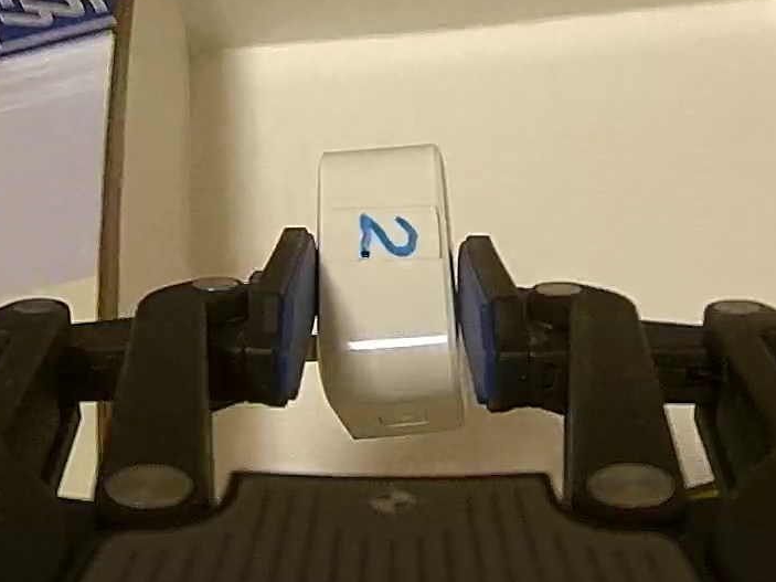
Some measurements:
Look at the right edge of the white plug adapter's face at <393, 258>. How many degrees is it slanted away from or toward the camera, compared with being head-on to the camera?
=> 3 degrees toward the camera.
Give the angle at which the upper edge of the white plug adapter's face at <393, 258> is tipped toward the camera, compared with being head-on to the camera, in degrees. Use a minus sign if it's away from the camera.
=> -27
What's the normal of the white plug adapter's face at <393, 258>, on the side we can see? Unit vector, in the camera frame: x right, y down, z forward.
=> (-0.06, -0.43, -0.90)
